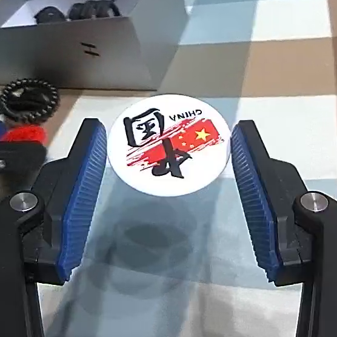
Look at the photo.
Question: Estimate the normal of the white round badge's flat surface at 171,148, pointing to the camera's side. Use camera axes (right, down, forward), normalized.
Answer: [-0.08, -0.38, -0.92]

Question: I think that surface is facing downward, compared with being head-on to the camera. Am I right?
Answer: no

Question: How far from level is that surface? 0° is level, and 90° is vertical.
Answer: 18°

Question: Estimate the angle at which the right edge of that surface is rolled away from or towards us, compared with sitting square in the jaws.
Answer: towards by 5°

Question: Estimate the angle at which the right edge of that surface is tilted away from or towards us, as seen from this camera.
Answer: towards by 5°

